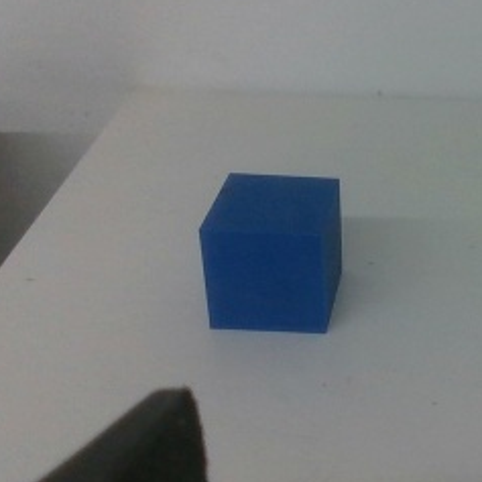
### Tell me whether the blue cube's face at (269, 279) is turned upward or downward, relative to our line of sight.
down

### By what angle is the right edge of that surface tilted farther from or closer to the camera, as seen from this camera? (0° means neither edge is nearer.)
11 degrees closer

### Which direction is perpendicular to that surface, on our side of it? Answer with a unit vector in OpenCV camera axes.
x=-0.18, y=0.61, z=-0.78

